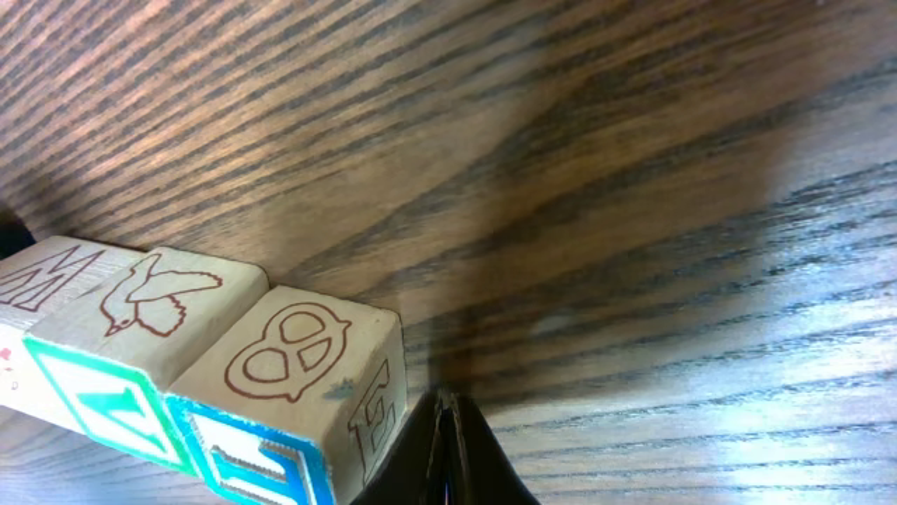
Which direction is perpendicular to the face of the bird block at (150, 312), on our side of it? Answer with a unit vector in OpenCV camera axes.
(-0.03, -0.82, -0.57)
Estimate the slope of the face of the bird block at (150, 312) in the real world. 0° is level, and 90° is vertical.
87 deg
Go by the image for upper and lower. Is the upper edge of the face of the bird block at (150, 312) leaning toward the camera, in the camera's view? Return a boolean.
false
